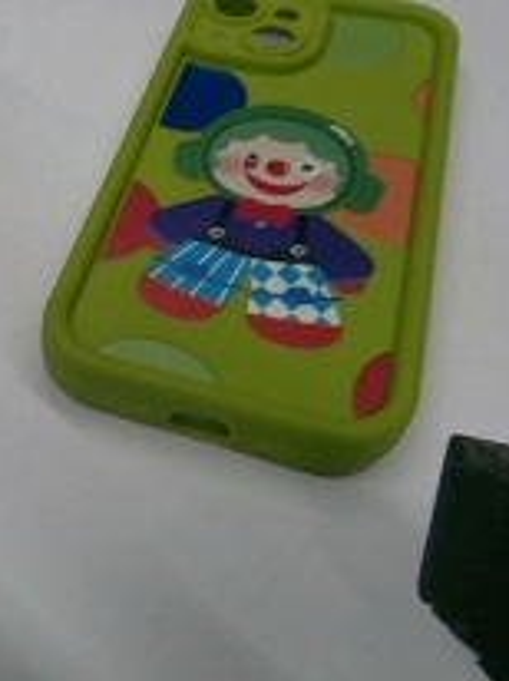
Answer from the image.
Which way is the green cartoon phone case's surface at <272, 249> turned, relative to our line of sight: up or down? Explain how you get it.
Normal (right, down, forward): x=0.21, y=-0.59, z=-0.78
Result: up

